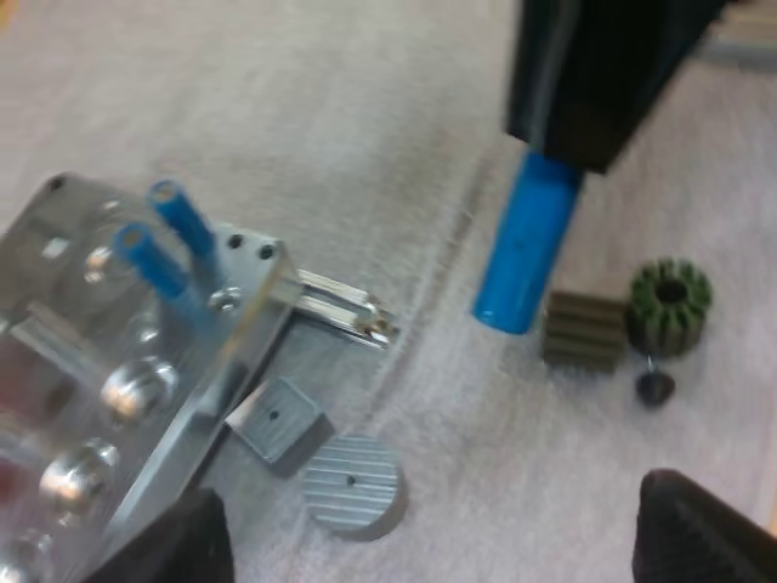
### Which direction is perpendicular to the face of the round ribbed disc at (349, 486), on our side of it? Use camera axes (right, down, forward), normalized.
[-0.19, -0.48, -0.86]

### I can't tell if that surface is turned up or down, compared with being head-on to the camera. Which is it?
Up

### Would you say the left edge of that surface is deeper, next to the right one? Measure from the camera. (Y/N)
Y

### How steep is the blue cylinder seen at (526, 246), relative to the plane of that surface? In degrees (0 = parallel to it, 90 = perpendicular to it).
43°

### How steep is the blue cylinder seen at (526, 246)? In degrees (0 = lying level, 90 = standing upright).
43°

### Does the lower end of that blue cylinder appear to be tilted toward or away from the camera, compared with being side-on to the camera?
Away

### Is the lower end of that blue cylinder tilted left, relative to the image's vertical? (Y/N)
Y

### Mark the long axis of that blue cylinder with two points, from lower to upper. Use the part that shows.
(498, 329) and (556, 160)

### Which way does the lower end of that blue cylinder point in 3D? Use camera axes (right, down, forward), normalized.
[-0.25, 0.91, 0.34]

